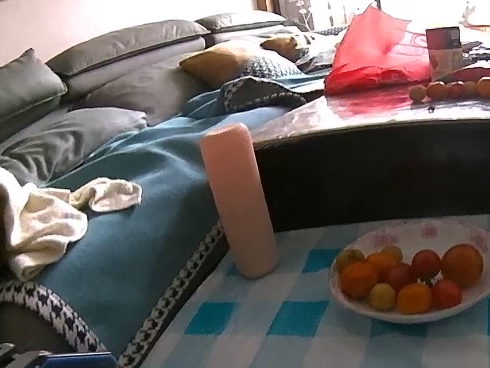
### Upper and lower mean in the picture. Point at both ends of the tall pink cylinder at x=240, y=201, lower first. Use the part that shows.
x=261, y=277 and x=222, y=125

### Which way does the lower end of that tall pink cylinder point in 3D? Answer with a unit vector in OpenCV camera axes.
[0.25, 0.93, 0.27]

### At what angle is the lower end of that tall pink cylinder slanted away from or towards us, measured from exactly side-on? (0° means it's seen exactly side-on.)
18° away.

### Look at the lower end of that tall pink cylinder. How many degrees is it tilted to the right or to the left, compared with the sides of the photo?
14° right.

